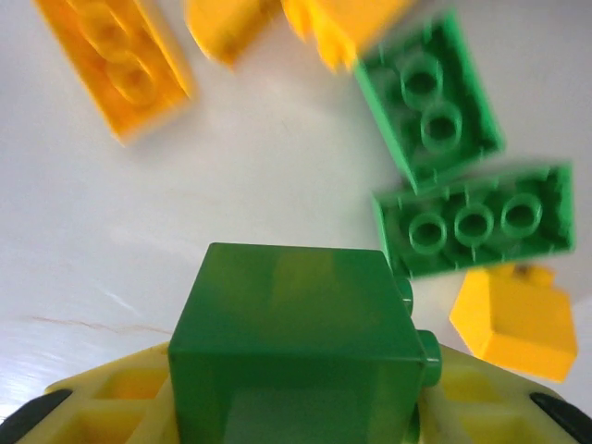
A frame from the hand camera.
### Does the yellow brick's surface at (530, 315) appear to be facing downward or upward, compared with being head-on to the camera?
upward

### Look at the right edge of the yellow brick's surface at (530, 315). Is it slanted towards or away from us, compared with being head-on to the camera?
away from us

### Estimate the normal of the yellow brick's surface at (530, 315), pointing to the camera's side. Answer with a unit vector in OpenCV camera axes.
(0.12, -0.55, -0.83)

